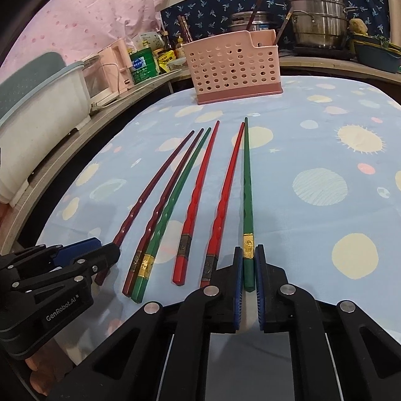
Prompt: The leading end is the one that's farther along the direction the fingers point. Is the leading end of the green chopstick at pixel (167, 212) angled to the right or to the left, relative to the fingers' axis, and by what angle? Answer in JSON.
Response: {"direction": "right", "degrees": 7}

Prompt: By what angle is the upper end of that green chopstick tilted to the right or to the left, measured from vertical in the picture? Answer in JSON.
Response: {"direction": "right", "degrees": 23}

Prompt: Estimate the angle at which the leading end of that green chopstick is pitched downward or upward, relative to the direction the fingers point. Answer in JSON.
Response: {"direction": "up", "degrees": 36}

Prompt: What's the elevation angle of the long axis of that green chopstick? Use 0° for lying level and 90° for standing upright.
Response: 0 degrees.

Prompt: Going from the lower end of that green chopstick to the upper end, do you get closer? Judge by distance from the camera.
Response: No.

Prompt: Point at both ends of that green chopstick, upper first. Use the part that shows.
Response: (210, 127) and (135, 302)

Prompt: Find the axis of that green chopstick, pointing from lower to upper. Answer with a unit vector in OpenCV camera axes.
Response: (0.27, -0.75, 0.61)

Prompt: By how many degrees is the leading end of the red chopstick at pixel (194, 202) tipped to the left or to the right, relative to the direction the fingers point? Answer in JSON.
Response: {"direction": "none", "degrees": 0}

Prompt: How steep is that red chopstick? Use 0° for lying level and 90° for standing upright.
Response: 0 degrees.

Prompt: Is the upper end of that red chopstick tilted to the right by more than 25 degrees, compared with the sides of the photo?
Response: No.

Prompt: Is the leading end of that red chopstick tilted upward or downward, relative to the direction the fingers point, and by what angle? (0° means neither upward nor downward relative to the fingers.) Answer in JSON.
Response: {"direction": "up", "degrees": 34}

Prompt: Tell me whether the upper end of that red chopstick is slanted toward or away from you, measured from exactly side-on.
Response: Away.

